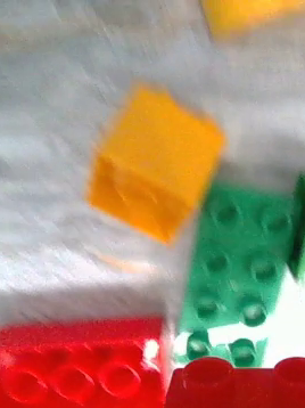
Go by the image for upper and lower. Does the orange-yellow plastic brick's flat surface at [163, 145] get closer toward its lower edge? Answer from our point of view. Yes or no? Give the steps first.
Normal (right, down, forward): (0.20, -0.44, -0.87)
Result: Yes
